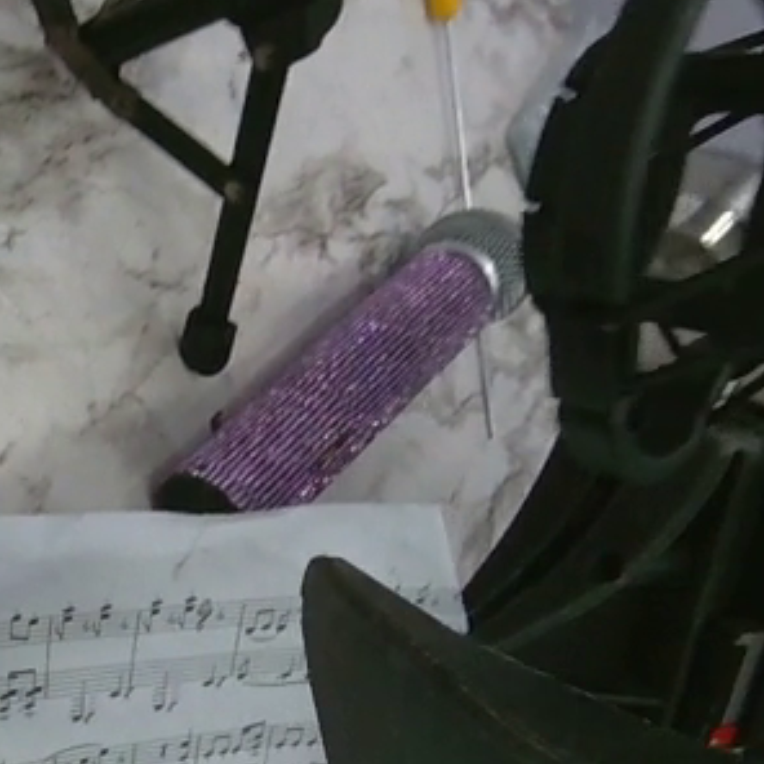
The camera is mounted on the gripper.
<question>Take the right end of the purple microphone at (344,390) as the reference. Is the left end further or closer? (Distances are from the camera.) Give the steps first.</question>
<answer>Ends: left (184,538); right (520,228)
Axis, right to left (right, down, forward): [-0.41, 0.41, -0.82]
Result: Closer.</answer>
